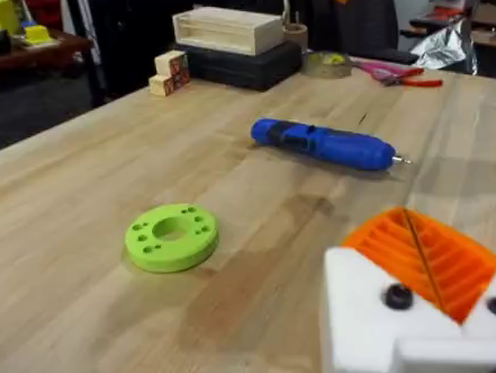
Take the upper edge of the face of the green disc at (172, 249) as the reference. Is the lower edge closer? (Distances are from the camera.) Yes
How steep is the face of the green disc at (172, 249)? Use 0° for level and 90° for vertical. 1 degree
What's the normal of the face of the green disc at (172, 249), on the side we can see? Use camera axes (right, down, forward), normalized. x=-0.05, y=-0.82, z=-0.57
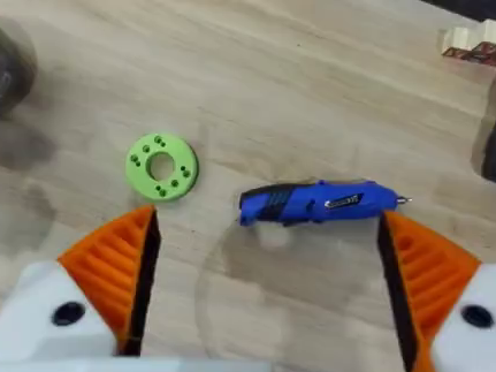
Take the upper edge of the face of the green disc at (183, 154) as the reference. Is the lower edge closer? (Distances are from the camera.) Yes
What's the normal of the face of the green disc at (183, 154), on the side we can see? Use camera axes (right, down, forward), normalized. x=0.01, y=-0.10, z=-0.99
